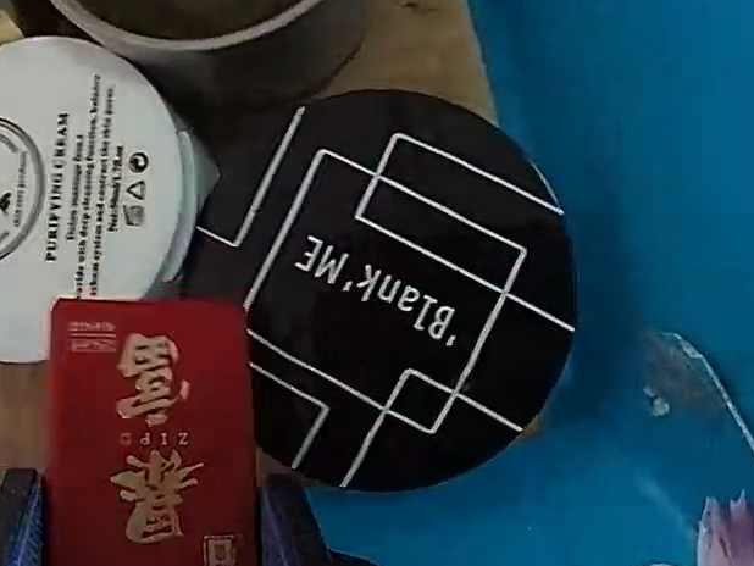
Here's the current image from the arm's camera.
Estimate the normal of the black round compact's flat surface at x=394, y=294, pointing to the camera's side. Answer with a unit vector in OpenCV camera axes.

[-0.08, -0.03, -1.00]

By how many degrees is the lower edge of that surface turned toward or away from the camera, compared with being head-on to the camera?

Toward the camera by 1°

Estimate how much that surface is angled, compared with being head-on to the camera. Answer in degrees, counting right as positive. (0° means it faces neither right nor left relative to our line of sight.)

-3

